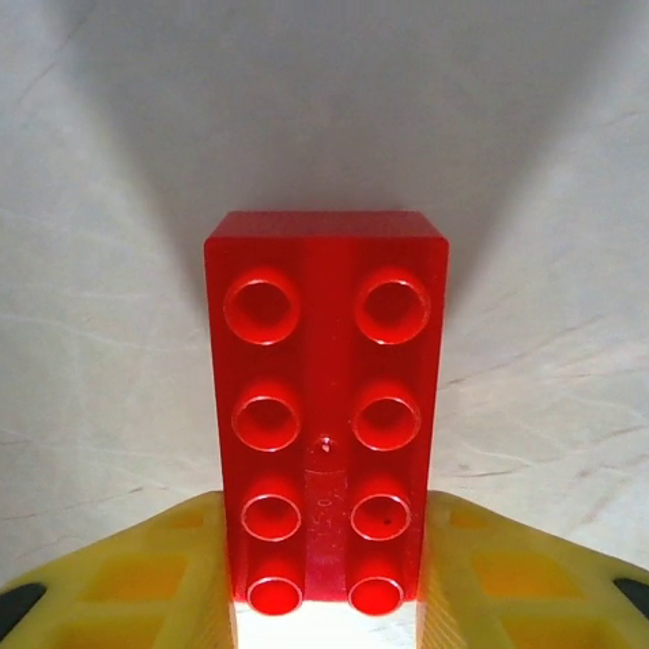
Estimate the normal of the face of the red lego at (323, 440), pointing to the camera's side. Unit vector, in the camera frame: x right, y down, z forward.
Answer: x=0.00, y=0.36, z=-0.93
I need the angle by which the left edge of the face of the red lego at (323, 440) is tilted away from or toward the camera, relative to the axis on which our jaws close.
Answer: 1° away
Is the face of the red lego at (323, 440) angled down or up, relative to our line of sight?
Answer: Down
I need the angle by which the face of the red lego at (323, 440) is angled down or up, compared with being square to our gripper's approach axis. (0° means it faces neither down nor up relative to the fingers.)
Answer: 5° up
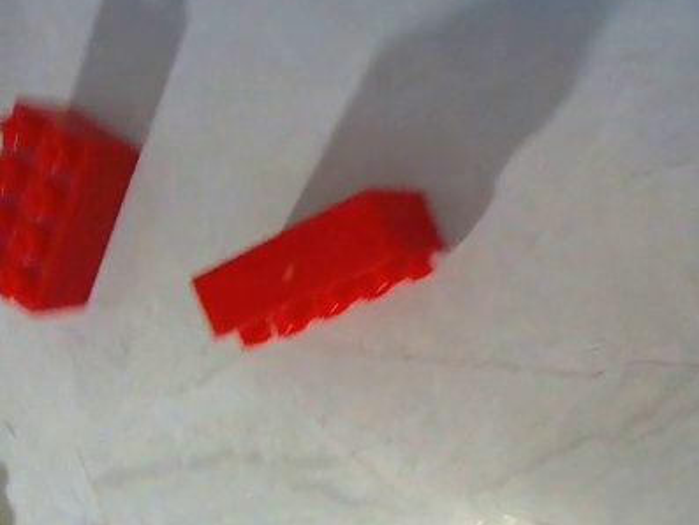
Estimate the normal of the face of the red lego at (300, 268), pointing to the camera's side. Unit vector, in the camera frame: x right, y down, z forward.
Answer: x=-0.53, y=0.04, z=-0.85
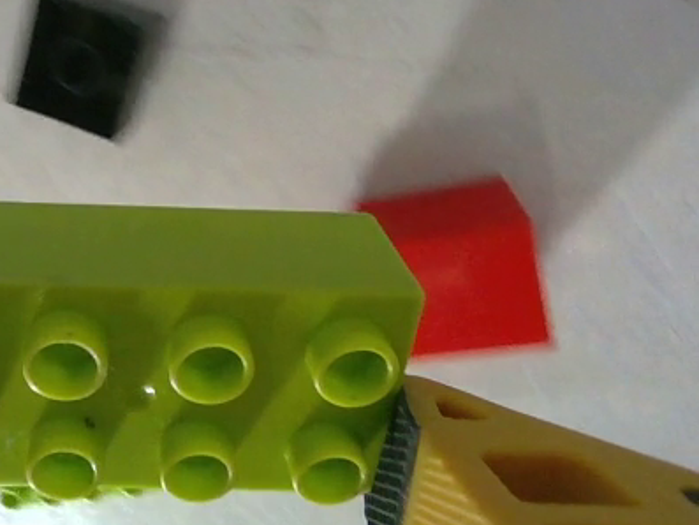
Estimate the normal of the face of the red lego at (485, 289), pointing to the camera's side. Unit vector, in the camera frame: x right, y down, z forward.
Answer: x=-0.04, y=0.40, z=-0.91
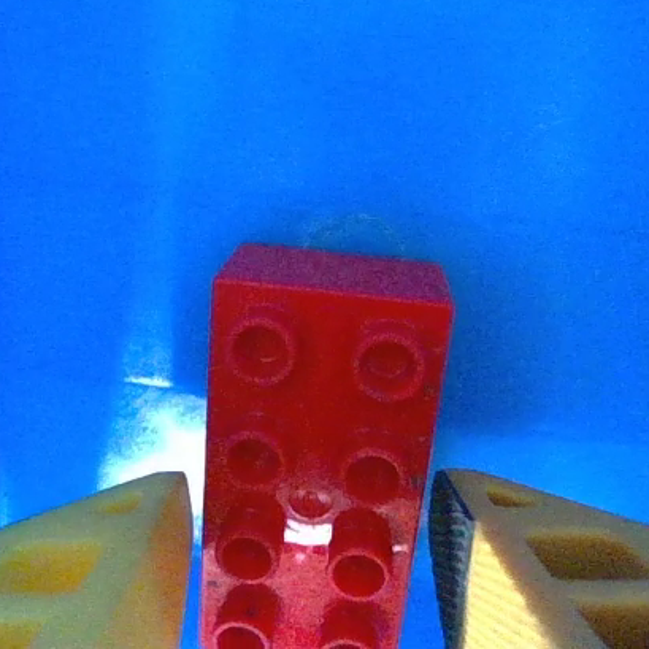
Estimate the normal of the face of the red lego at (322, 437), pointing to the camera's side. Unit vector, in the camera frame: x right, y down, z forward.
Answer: x=-0.07, y=0.32, z=-0.94
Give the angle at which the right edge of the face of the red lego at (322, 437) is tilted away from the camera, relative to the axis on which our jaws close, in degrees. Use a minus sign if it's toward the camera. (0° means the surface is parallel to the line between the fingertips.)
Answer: -6
